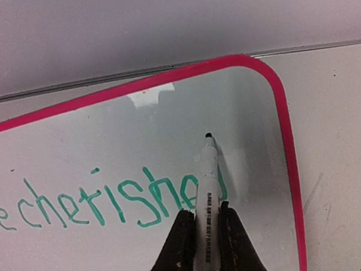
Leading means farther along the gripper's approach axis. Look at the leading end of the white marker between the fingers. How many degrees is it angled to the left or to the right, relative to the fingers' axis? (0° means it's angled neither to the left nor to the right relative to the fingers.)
1° right

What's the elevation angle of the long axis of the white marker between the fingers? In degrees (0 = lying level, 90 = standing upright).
20°

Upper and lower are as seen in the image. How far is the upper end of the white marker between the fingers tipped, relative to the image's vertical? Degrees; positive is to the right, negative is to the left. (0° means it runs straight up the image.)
1

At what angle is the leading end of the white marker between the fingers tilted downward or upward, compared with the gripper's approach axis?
2° down

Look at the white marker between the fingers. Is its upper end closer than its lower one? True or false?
false

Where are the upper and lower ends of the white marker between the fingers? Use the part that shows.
(209,133) and (206,270)

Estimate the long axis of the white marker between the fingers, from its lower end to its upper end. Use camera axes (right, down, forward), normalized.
(0.11, -0.57, 0.82)

